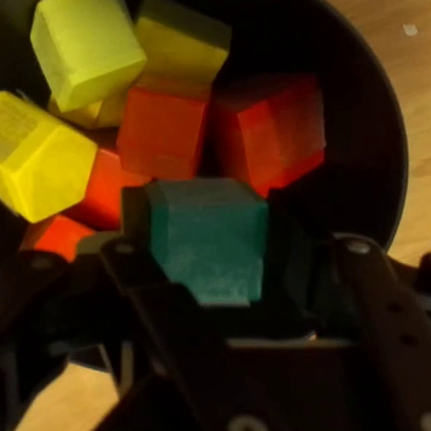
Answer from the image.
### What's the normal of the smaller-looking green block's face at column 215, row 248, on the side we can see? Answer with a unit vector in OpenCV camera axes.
(0.33, 0.20, -0.92)

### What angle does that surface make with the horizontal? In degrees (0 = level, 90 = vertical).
24°

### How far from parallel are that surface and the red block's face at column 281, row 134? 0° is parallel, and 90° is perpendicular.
19°

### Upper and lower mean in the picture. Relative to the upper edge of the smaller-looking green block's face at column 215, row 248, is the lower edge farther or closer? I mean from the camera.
Farther

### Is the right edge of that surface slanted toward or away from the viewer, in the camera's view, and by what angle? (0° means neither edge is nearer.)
Away from the viewer by 20°

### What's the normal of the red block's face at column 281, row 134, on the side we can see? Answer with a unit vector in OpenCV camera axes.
(0.59, 0.29, -0.76)

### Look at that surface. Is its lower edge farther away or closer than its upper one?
Farther away

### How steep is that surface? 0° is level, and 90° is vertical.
34°

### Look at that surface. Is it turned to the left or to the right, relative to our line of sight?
To the right

